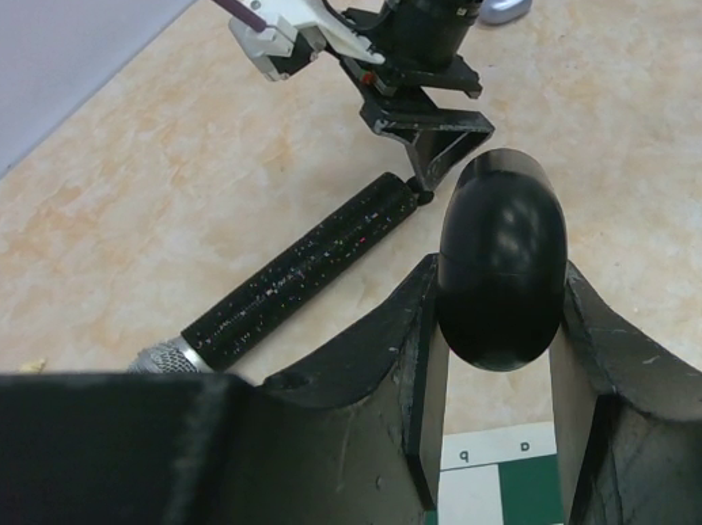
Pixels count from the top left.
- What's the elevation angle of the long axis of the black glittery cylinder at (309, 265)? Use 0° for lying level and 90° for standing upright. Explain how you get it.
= Ends: right (405, 182); left (202, 358)
Axis, left to right (right, down, forward): x=0.72, y=-0.66, z=0.22
Up: x=-0.29, y=-0.54, z=-0.79
Result: 1 degree.
